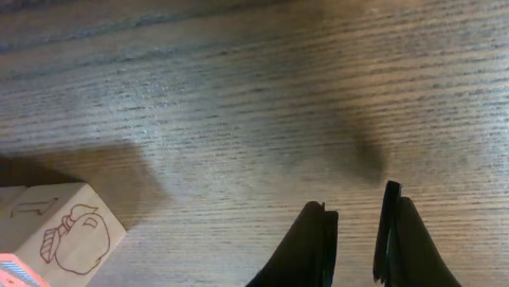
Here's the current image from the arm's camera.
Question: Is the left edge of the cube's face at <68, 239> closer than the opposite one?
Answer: Yes.

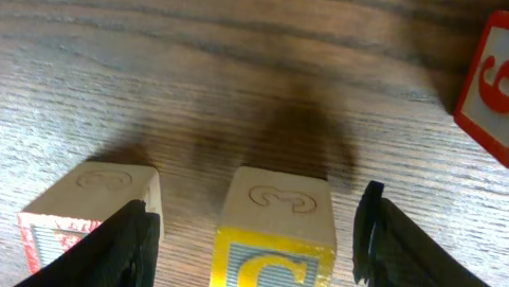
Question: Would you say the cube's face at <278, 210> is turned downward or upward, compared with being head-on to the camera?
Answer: Upward.

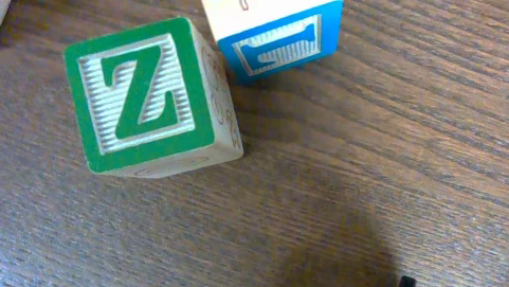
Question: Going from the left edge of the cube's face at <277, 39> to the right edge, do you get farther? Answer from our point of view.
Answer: Yes.

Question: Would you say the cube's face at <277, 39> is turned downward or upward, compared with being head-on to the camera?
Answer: Downward.

